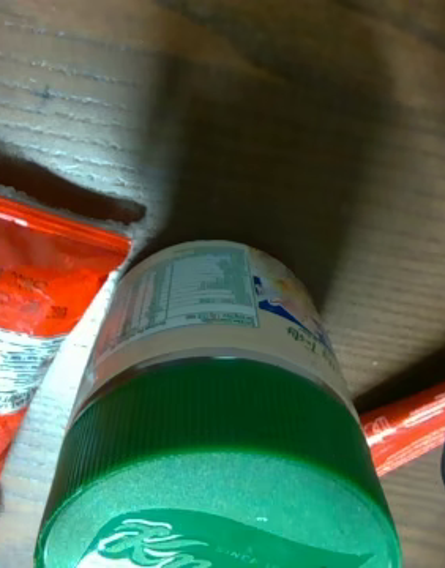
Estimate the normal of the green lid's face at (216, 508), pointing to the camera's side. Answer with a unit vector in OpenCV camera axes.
[0.02, 0.38, -0.92]
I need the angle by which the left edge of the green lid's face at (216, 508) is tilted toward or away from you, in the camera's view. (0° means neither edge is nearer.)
toward me by 1 degree
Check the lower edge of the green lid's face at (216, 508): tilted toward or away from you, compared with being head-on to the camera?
away from me
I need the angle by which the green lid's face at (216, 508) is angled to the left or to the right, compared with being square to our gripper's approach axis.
0 degrees
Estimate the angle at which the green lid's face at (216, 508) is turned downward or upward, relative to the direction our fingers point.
upward by 2 degrees
